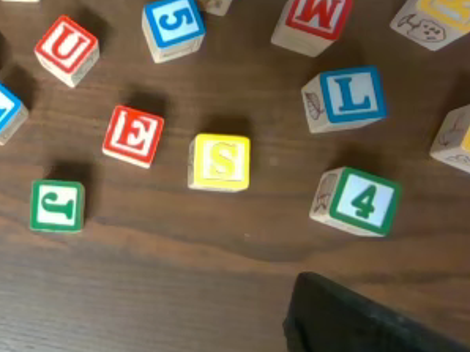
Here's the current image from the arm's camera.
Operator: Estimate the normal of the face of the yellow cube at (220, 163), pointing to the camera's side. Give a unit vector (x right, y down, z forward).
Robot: x=0.18, y=-0.06, z=-0.98
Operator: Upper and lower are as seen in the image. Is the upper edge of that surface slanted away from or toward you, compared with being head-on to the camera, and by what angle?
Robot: Away from me by 5°.
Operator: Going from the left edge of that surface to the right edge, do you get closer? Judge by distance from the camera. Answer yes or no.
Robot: No.
